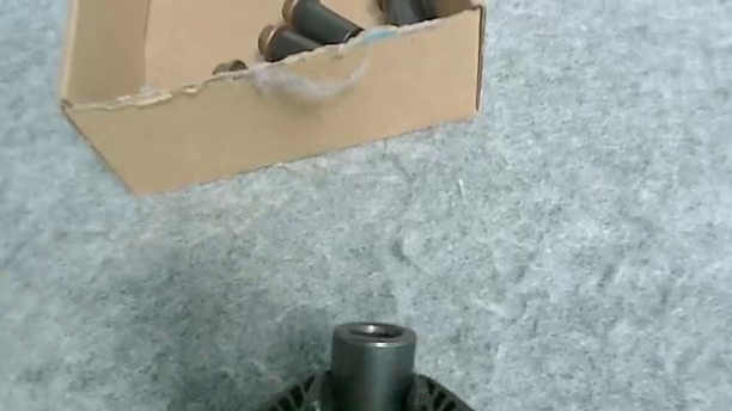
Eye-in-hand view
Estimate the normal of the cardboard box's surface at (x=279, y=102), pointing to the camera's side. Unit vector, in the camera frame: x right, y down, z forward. x=0.20, y=0.78, z=-0.60
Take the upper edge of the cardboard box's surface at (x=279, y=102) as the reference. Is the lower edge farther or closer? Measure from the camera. farther
